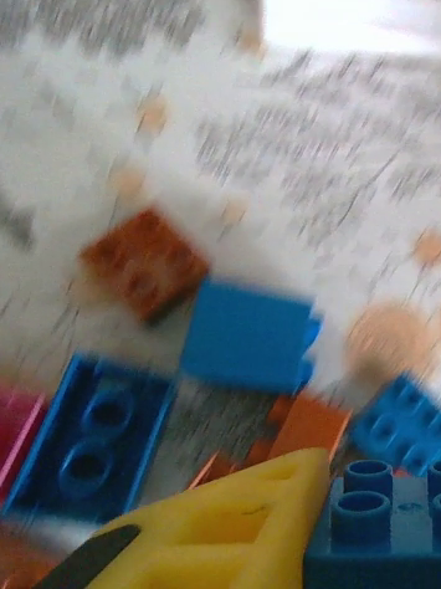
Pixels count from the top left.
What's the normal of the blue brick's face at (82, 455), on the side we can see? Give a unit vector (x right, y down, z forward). (0.02, -0.30, -0.96)
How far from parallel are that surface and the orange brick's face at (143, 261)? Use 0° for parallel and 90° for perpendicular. 4°
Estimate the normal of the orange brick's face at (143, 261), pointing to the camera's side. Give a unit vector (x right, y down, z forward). (0.01, -0.24, -0.97)
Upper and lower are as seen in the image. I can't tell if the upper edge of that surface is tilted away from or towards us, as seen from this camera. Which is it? Away from us
